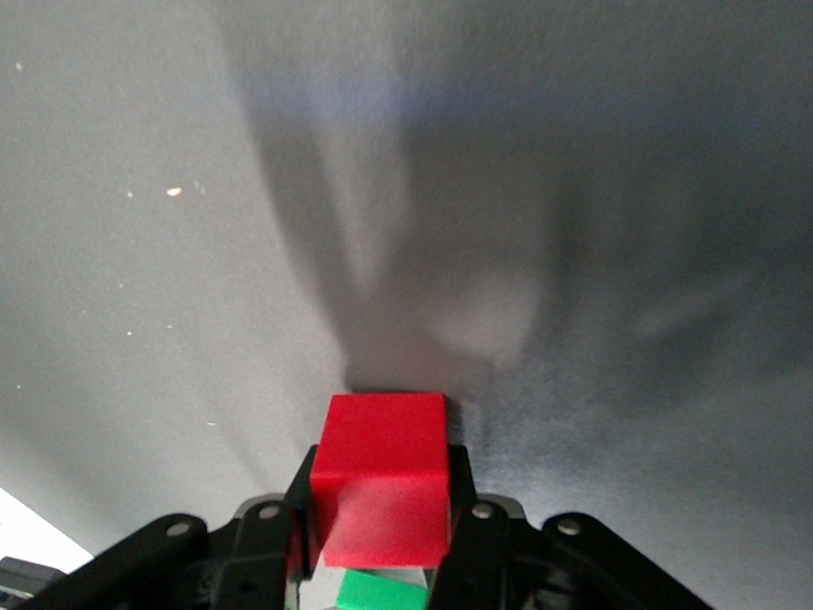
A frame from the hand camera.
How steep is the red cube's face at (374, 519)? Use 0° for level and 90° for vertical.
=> 25°.
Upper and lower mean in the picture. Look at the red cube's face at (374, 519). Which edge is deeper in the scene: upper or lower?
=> The lower edge.
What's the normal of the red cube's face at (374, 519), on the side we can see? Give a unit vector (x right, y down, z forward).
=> (-0.05, 0.35, -0.94)
